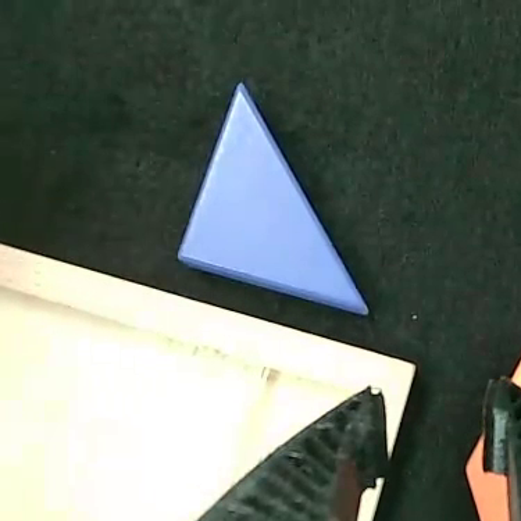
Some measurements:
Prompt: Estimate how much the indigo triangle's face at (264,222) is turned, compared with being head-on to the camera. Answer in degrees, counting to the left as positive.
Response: 14

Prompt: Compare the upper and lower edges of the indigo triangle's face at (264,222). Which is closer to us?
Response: Lower.

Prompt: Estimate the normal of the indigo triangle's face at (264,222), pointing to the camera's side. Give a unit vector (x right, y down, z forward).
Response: (-0.24, -0.24, -0.94)

